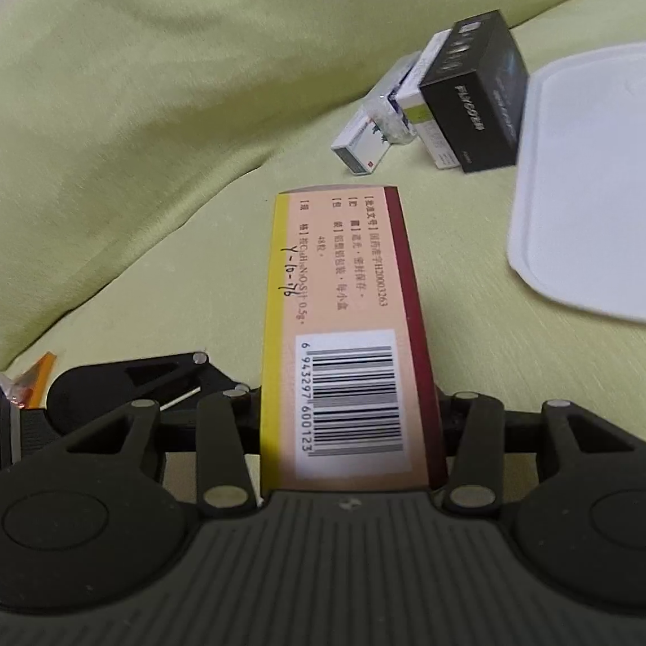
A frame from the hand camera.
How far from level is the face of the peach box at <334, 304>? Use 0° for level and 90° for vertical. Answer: 29 degrees
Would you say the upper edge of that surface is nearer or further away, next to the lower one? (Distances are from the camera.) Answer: Further away
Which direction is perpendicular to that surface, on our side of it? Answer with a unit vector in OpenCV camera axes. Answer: (-0.09, -0.45, -0.89)
